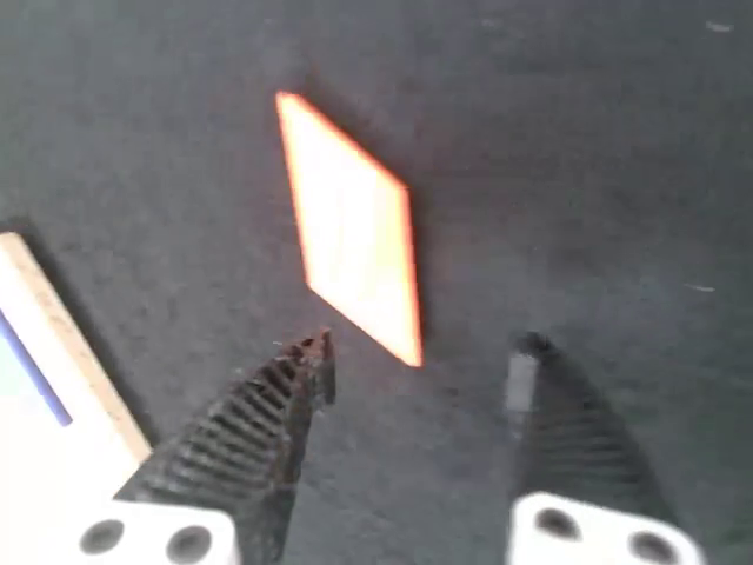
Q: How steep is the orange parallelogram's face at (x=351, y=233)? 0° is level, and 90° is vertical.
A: 4°
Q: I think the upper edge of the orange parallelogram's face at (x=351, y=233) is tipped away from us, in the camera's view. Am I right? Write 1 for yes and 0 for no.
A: 0
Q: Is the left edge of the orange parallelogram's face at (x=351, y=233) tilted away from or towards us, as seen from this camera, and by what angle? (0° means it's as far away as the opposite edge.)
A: away by 11°
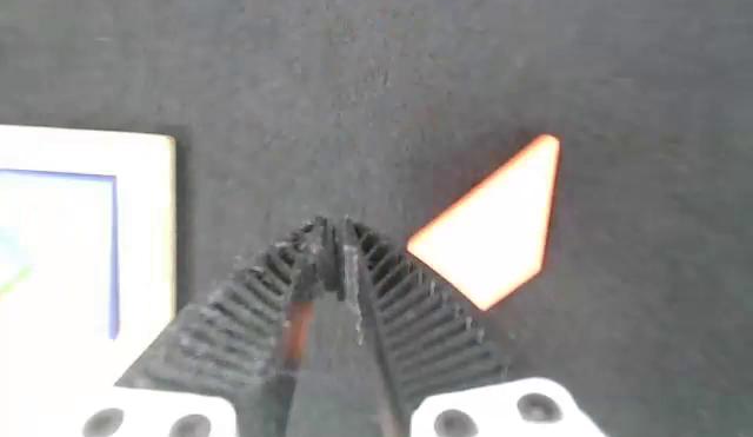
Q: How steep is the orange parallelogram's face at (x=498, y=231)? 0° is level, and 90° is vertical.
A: 5°
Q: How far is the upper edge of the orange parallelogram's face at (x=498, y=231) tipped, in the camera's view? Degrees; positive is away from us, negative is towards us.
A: -19
